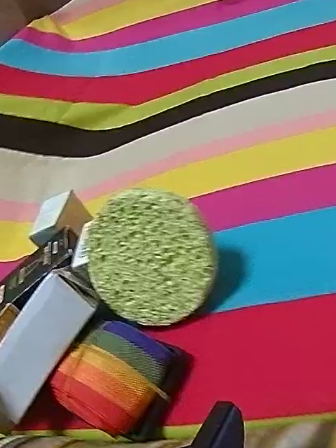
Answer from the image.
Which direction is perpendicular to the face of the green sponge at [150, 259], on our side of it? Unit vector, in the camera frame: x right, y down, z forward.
x=-0.32, y=0.18, z=-0.93
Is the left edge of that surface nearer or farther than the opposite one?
Farther.
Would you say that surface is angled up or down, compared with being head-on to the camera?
Down.
